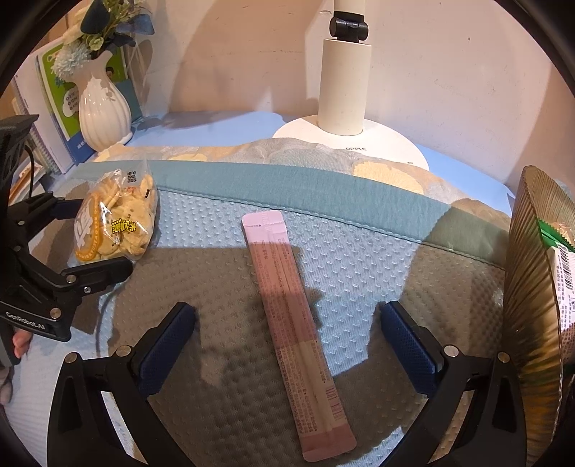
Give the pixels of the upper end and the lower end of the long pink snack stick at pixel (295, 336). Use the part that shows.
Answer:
(259, 210) and (335, 456)
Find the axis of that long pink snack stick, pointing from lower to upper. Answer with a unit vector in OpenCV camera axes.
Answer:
x=-0.27, y=-0.76, z=0.59
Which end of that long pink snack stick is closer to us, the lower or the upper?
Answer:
Lower
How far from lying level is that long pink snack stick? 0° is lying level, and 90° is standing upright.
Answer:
0°
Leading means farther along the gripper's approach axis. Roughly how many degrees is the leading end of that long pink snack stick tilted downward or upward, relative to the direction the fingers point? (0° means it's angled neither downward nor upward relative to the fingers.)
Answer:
Up by 39°
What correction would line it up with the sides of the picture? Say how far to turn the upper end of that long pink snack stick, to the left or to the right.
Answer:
Turn it right by 17°
